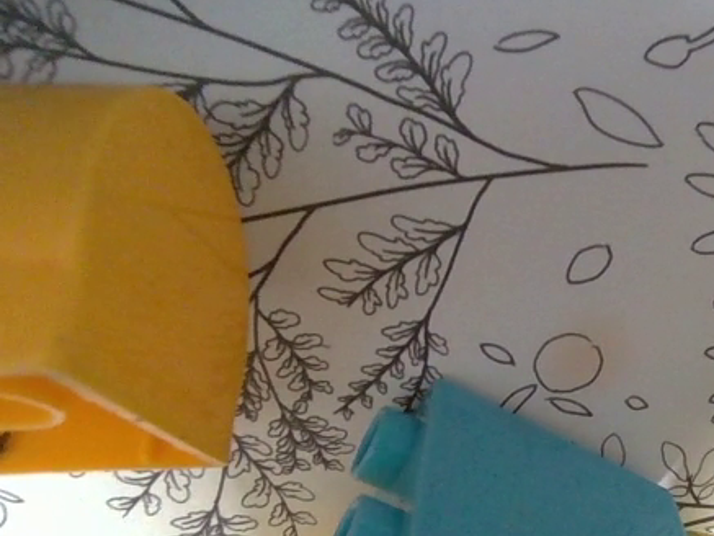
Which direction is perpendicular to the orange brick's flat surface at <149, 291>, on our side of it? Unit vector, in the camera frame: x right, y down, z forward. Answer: (0.99, -0.01, -0.16)
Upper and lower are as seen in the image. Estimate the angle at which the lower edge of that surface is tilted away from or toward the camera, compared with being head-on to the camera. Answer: toward the camera by 2 degrees
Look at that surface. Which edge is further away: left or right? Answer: the right edge
